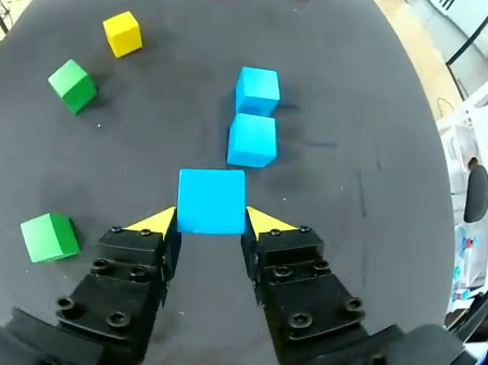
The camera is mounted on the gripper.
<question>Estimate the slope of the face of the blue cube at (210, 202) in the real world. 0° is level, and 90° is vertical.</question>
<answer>5°</answer>
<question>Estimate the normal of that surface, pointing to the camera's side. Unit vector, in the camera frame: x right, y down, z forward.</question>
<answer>x=0.17, y=-0.16, z=-0.97</answer>
